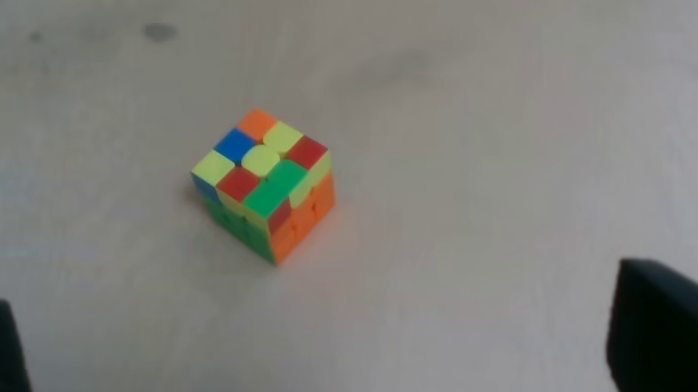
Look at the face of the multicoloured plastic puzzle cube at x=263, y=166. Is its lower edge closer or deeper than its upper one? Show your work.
Normal (right, down, forward): [-0.04, -0.53, -0.85]
Result: Closer
